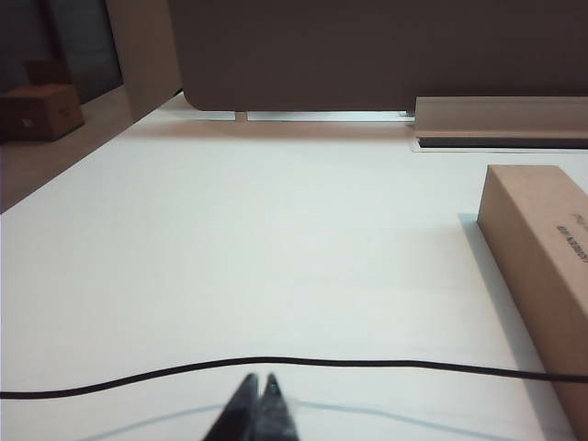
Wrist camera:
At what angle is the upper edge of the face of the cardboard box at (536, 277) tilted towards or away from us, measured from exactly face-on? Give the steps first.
Normal (right, down, forward): [-0.99, -0.03, 0.14]
Result: 3 degrees away

